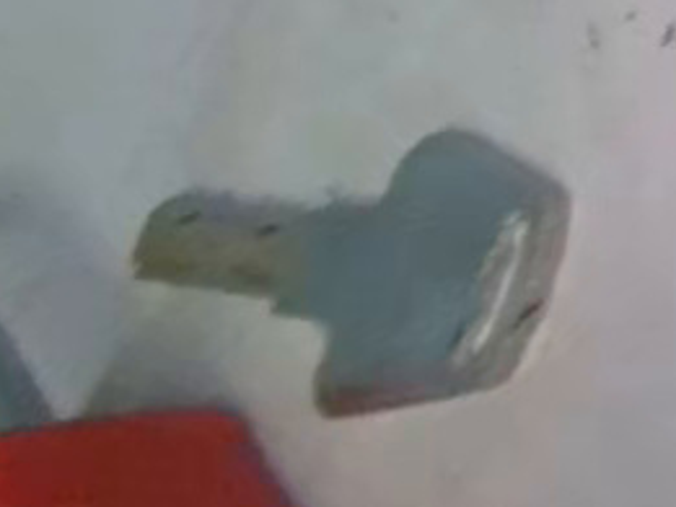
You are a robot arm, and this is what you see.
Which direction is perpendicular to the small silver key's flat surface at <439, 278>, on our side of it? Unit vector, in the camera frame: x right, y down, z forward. (-0.82, -0.11, -0.56)
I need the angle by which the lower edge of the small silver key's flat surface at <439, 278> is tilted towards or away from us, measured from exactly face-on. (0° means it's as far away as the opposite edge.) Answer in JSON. {"direction": "towards", "degrees": 9}
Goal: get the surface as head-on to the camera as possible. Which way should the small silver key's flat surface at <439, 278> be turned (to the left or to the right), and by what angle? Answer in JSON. {"turn": "right", "degrees": 54}
